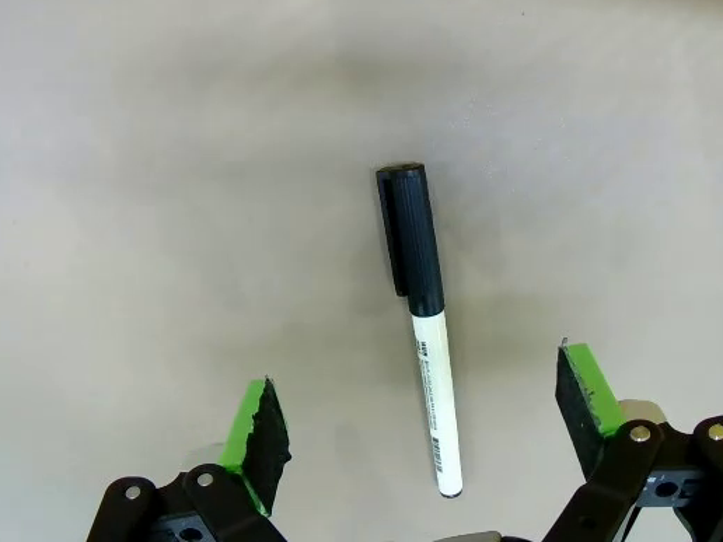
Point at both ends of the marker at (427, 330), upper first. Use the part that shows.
(397, 165) and (456, 496)
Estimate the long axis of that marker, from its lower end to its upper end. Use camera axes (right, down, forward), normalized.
(-0.20, -0.91, -0.36)
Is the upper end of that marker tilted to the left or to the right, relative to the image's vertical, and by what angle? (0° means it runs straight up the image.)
left by 10°
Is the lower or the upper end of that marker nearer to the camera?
upper
